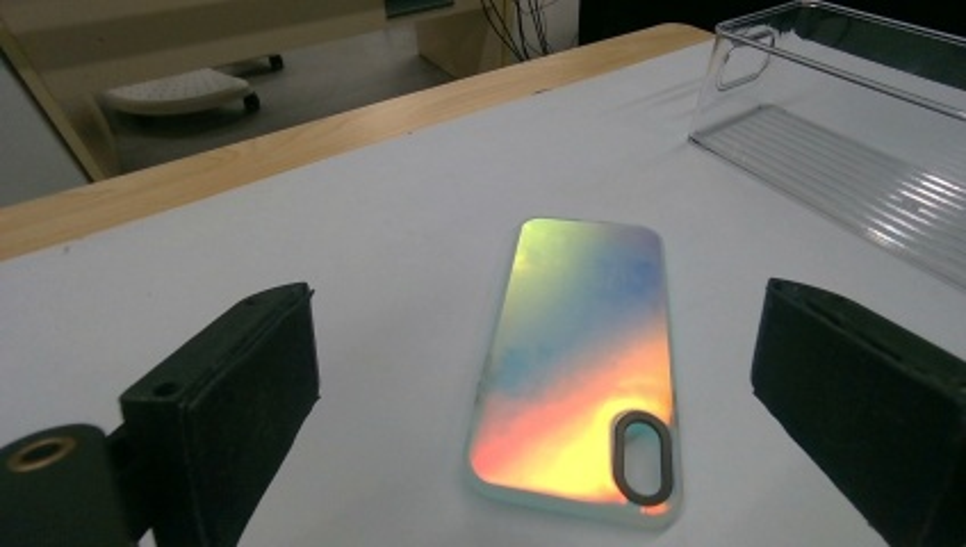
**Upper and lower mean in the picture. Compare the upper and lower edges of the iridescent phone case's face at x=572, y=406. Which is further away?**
The upper edge.

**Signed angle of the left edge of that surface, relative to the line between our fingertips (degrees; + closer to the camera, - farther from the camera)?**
-3

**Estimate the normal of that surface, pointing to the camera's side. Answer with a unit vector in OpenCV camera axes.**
(-0.04, -0.74, -0.67)

